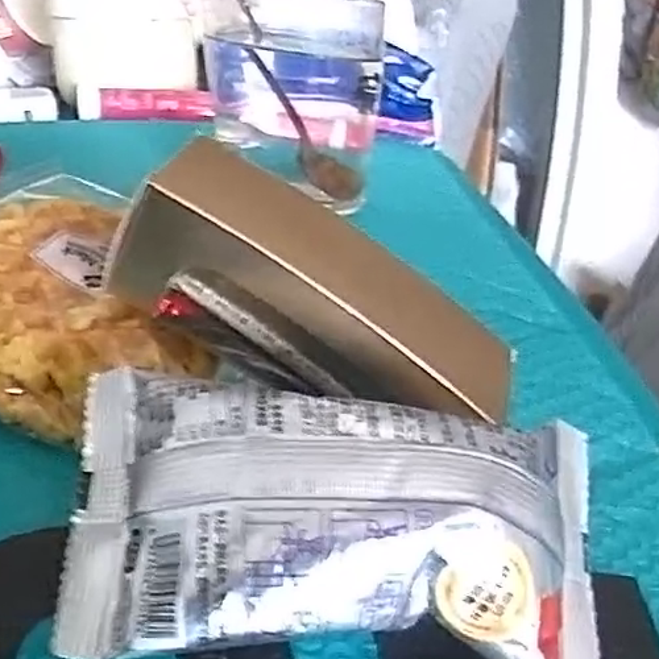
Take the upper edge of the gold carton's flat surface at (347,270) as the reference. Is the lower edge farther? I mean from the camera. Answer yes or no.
No.

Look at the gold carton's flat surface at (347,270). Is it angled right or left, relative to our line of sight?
Right.

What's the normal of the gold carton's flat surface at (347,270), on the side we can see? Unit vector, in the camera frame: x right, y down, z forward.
(0.52, -0.68, -0.52)

